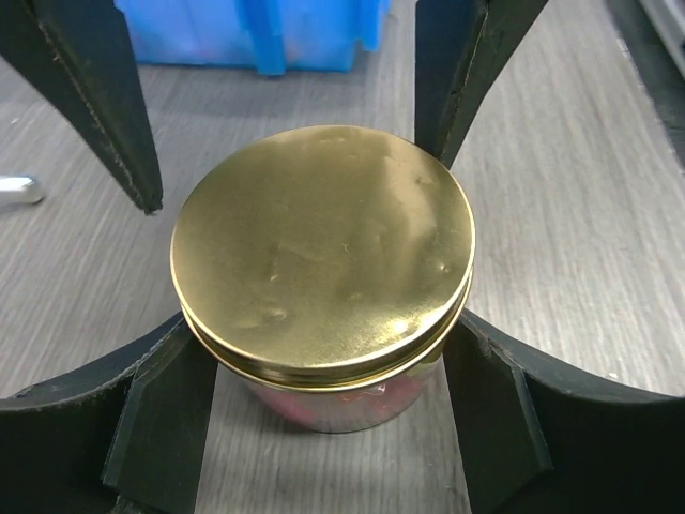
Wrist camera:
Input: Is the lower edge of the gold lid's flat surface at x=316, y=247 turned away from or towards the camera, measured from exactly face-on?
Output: Towards
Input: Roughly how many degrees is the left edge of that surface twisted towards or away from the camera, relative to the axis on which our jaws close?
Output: Away by 4°
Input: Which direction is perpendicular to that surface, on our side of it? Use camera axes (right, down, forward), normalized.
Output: (-0.07, -0.54, -0.84)
